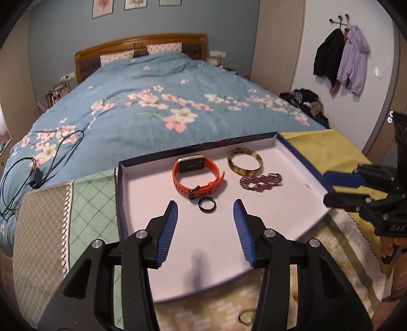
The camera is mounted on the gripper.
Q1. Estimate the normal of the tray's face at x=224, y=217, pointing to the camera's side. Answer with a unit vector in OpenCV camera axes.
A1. x=0.07, y=-0.71, z=-0.70

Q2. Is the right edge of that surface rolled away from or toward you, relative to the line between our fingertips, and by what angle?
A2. away from me by 4 degrees

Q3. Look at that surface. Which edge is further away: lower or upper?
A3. the upper edge

